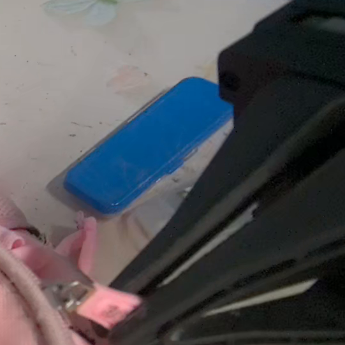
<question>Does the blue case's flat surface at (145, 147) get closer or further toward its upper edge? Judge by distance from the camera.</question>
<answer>further</answer>
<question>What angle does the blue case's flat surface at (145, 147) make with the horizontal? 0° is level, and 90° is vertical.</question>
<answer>3 degrees</answer>
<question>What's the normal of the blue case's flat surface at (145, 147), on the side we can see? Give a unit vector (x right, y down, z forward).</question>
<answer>(0.27, -0.64, -0.72)</answer>
